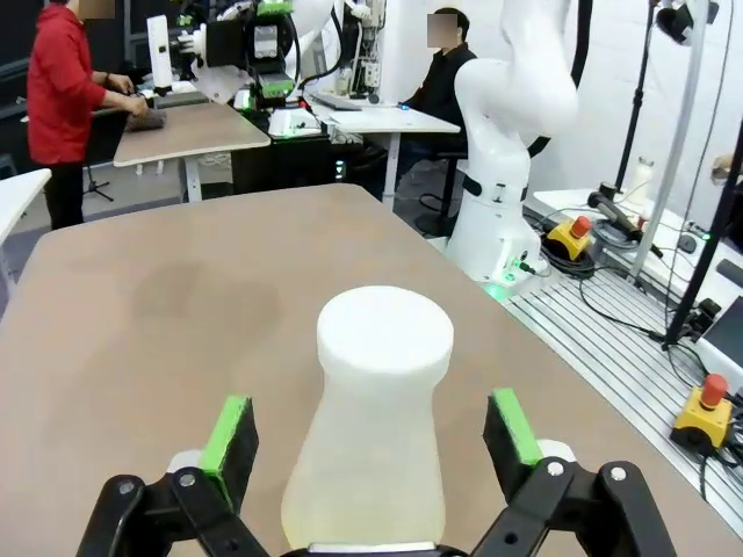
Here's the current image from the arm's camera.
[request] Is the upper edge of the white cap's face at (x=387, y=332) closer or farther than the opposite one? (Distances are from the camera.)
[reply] farther
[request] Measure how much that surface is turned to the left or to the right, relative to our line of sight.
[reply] 7 degrees right
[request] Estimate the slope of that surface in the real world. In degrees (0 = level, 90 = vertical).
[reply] 1 degree
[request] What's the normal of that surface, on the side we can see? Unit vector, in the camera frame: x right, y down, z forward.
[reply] (0.06, -0.85, -0.53)
